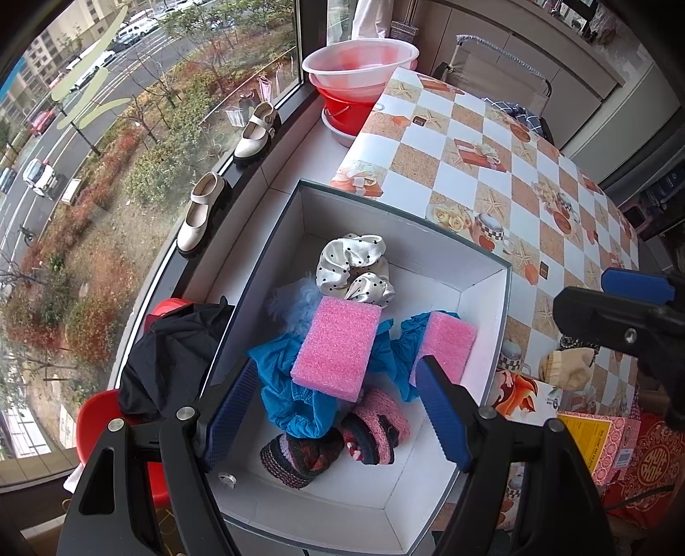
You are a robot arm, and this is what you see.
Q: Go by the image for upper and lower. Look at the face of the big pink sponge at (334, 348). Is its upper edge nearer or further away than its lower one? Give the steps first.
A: Normal (right, down, forward): [-0.01, -0.64, -0.77]
Result: further away
